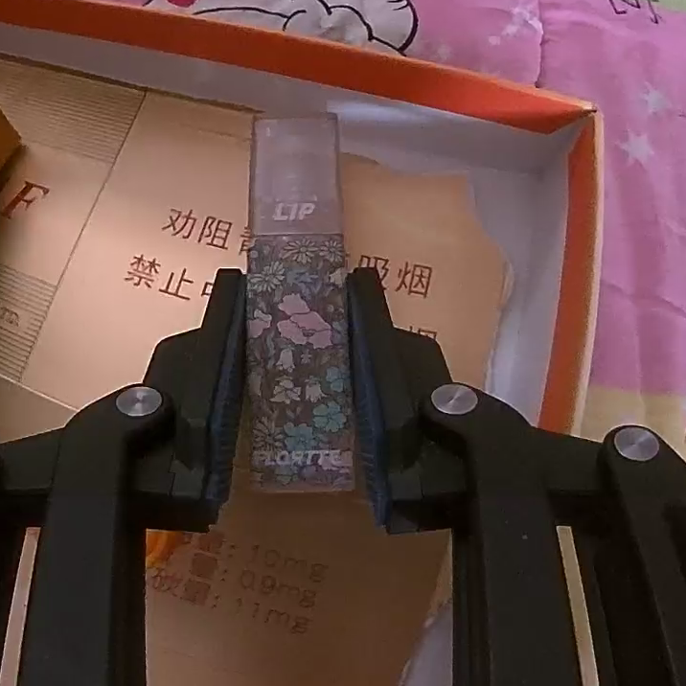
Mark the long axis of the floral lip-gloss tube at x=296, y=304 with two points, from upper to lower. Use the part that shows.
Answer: x=289, y=116 and x=303, y=491
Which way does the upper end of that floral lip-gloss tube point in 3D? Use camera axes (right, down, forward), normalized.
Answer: [-0.07, -0.97, 0.24]
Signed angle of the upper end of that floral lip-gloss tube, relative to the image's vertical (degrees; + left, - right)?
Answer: 2
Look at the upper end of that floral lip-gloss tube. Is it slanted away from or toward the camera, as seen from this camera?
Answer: away
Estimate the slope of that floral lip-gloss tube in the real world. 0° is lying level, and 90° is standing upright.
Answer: 3°
